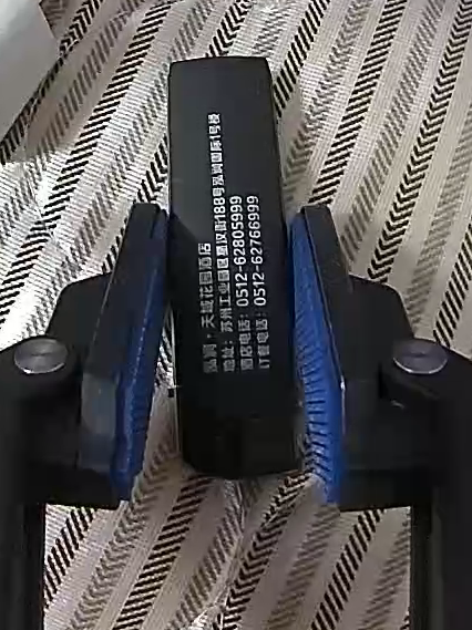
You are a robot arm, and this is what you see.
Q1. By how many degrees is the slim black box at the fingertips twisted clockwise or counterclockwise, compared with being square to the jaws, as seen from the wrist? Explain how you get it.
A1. Ends: upper (x=218, y=57); lower (x=243, y=478)
Axis, lower to upper (right, down, forward): x=-0.06, y=-0.99, z=0.11
Fingers: x=-0.01, y=-0.60, z=0.80
Result: 5 degrees counterclockwise

